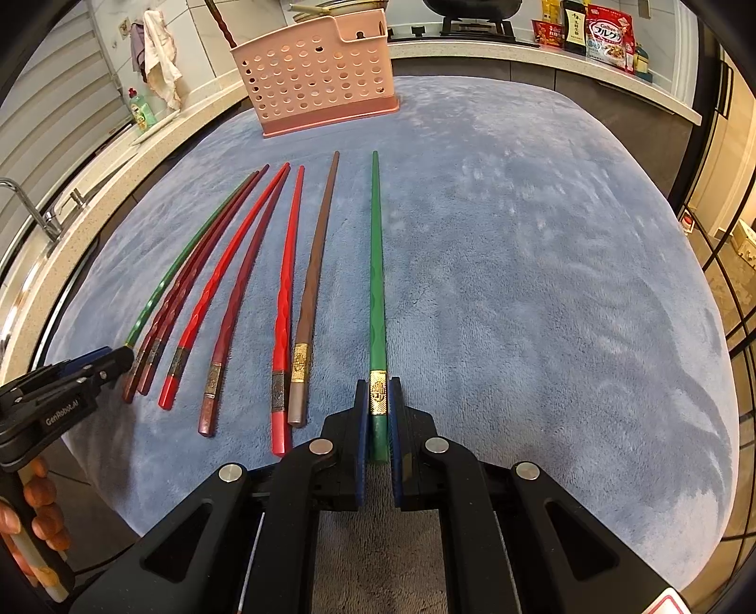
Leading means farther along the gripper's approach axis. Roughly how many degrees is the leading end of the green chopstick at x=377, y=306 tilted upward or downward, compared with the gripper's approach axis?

42 degrees upward

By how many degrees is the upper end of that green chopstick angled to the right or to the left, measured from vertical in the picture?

1 degree to the left

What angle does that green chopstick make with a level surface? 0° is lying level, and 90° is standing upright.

2 degrees

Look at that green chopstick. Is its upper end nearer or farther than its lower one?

Farther

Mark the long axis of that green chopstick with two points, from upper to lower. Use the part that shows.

x=375, y=151 and x=379, y=462

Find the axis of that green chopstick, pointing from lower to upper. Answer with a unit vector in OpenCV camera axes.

(-0.01, -0.82, 0.57)

